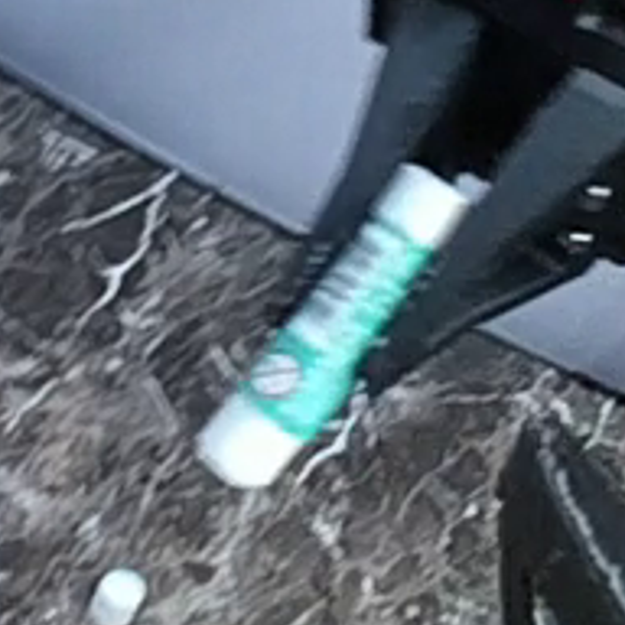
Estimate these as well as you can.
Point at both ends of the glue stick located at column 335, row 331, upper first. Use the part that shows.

column 439, row 177 and column 227, row 481

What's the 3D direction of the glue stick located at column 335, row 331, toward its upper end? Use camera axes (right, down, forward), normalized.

(0.56, -0.83, -0.03)

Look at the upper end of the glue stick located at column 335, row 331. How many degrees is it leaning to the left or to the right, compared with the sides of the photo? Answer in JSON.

{"direction": "right", "degrees": 35}

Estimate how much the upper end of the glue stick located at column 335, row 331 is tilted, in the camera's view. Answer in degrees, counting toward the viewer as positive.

2

